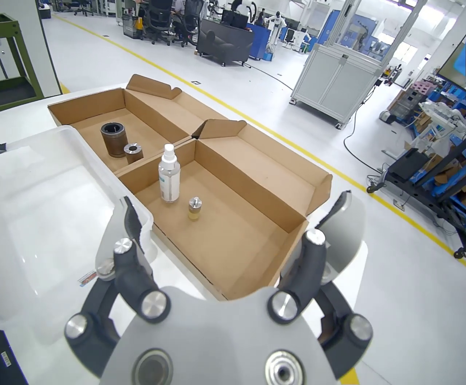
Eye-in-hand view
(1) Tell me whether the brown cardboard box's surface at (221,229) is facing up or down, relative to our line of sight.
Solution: Up.
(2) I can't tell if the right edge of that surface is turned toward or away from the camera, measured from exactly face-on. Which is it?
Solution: Away from the camera.
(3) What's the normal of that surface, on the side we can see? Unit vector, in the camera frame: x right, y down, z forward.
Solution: x=0.22, y=-0.59, z=-0.77
